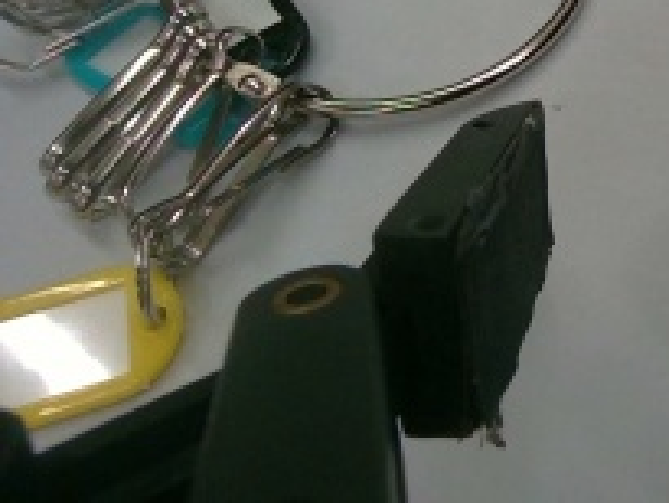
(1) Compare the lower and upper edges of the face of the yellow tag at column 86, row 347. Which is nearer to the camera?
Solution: lower
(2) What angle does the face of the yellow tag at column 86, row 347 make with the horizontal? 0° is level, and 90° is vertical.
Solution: 6 deg
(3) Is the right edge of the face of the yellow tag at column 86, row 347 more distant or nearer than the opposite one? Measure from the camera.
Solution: nearer
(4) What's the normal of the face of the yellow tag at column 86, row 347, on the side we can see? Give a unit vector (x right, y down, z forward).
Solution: (-0.40, -0.21, -0.89)
